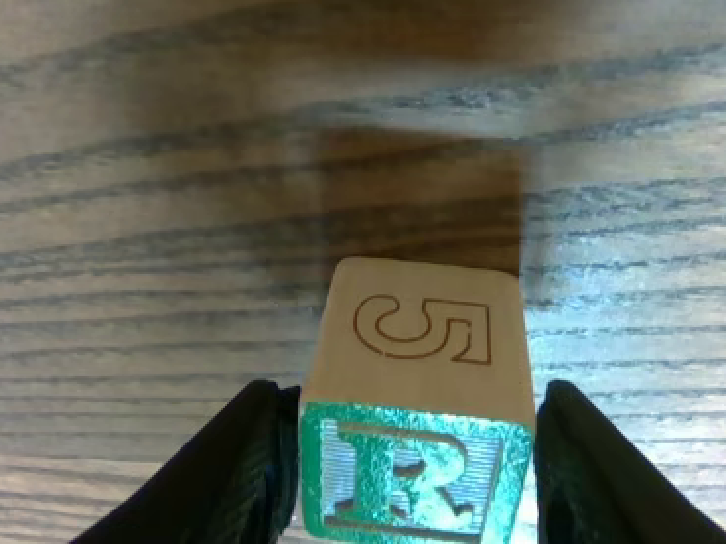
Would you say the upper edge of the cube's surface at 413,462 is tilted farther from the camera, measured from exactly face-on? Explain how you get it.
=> Normal (right, down, forward): x=-0.14, y=0.51, z=-0.85
Result: No.
